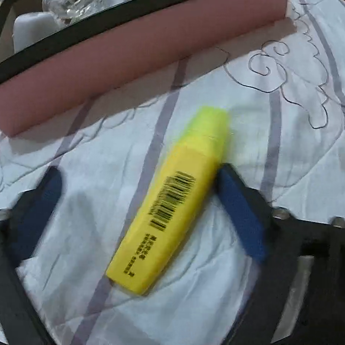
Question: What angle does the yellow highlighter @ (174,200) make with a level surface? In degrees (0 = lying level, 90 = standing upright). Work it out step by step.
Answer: Ends: upper (216,107); lower (123,287)
Axis, lower to upper (right, down, forward): x=0.43, y=-0.88, z=0.21
Up: x=-0.10, y=-0.37, z=-0.92
Result: 5°

